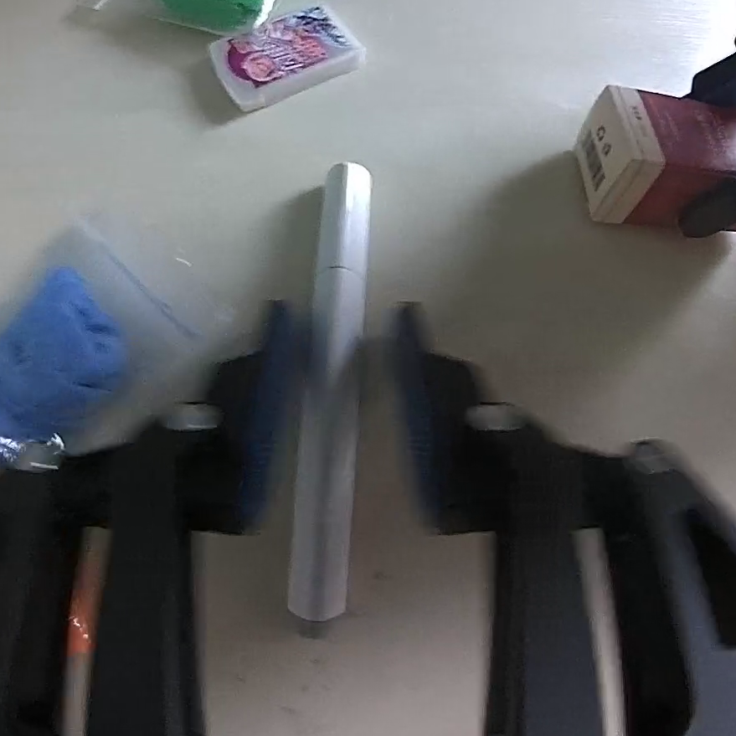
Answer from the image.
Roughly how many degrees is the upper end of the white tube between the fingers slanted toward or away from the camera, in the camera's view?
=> Away from the camera by 7°.
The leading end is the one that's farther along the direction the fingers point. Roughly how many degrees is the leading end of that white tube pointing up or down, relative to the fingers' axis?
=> Up by 48°.
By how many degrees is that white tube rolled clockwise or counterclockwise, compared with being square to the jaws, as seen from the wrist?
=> Clockwise by 6°.
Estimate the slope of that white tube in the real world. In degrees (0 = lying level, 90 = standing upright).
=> 2°.
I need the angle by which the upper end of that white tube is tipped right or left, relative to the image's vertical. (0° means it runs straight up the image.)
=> Right by 5°.
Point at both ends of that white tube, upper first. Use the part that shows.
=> (352, 162) and (312, 622)
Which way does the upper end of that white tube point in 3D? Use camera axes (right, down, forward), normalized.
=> (0.07, -0.99, 0.16)
